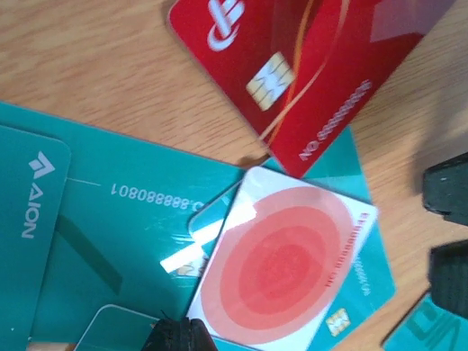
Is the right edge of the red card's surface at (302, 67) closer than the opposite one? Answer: No.
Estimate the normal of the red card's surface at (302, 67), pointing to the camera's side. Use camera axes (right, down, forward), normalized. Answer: x=0.51, y=0.25, z=-0.83
